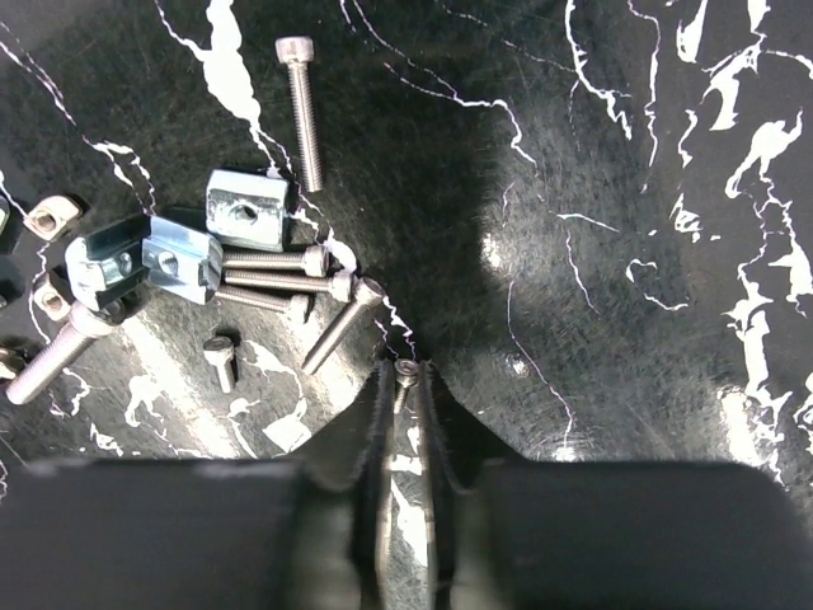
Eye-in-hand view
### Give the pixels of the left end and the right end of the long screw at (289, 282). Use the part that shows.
(222, 276) and (353, 288)

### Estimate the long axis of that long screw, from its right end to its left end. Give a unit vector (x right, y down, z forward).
(-0.99, -0.10, 0.05)

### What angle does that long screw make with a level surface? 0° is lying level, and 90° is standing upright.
4°

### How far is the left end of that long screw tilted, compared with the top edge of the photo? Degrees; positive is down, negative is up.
-5

